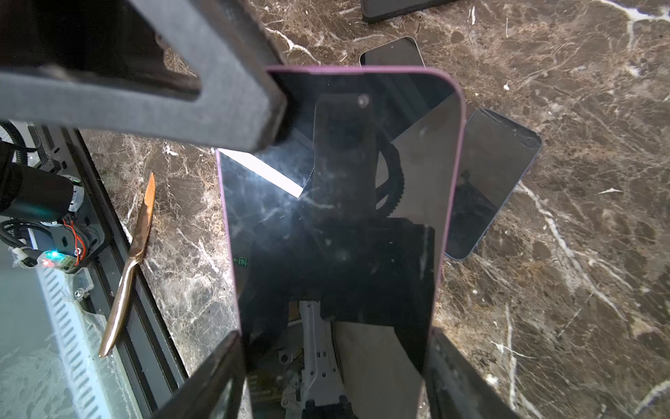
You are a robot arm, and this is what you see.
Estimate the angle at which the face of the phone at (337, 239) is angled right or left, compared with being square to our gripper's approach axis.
1 degree left
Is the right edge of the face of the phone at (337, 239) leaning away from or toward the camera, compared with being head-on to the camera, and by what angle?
0 degrees
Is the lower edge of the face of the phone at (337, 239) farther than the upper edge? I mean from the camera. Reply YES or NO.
YES
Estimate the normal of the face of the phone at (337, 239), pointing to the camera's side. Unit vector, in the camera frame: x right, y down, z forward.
x=-0.01, y=0.29, z=-0.96
